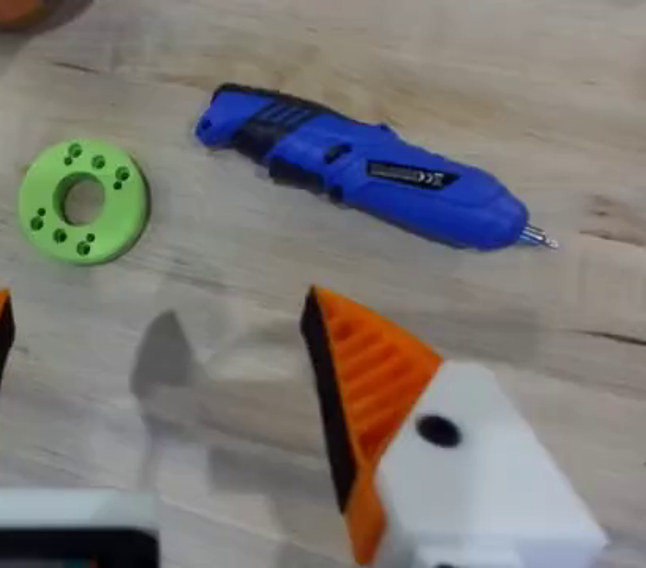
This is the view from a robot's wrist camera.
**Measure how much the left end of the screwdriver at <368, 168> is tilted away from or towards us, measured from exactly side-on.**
0 deg

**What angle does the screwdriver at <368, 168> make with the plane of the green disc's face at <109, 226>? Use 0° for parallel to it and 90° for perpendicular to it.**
3 deg

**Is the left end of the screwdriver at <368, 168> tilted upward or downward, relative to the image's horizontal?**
Up

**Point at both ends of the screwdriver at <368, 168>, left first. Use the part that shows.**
<207, 99> and <556, 248>

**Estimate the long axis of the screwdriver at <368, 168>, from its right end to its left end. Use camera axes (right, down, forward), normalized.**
[-0.89, -0.45, -0.03]

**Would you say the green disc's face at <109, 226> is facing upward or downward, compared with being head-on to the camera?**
Up

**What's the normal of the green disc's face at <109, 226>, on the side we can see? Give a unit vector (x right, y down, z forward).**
[0.12, -0.08, -0.99]

